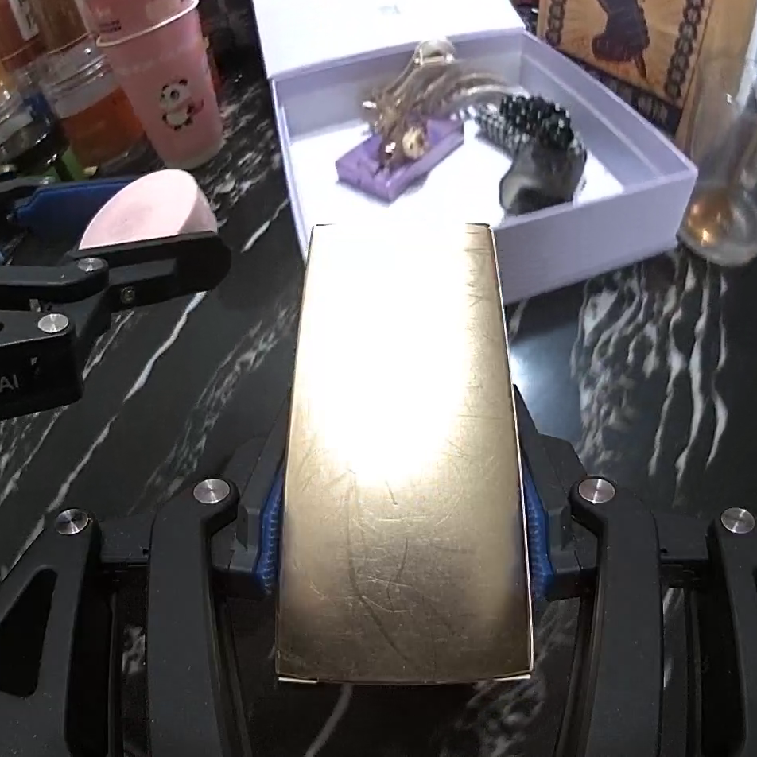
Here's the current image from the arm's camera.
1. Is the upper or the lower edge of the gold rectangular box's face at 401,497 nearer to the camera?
the lower edge
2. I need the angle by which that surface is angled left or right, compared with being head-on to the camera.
0 degrees
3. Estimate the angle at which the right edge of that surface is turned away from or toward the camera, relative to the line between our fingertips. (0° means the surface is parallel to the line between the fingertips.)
0 degrees
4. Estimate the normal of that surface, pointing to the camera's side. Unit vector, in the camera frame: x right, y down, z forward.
[-0.04, -0.38, -0.92]
